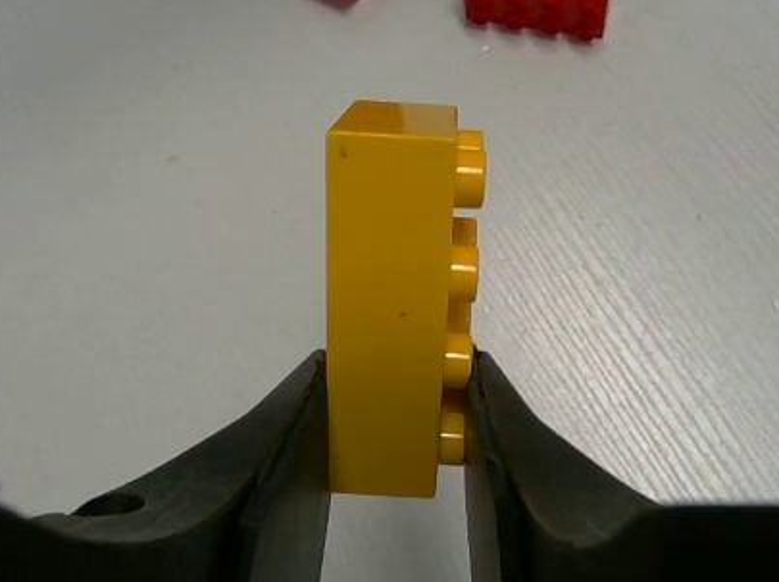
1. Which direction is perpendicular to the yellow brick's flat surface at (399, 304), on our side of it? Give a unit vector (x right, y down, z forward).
x=-0.07, y=0.39, z=-0.92
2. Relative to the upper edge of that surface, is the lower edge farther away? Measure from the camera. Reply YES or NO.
YES
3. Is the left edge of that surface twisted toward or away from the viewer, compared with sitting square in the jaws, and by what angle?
1° away
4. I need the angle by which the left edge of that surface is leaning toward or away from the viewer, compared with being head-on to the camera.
4° away
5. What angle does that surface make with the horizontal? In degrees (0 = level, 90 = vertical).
38°
